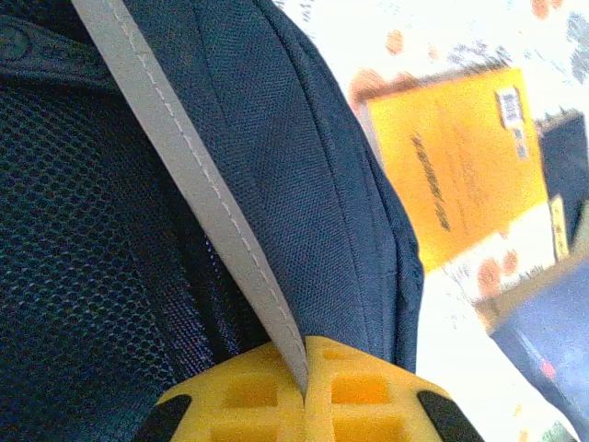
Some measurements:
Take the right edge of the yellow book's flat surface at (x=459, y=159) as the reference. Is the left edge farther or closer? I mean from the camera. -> Closer.
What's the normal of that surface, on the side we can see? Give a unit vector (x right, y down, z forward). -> x=0.50, y=0.01, z=-0.87
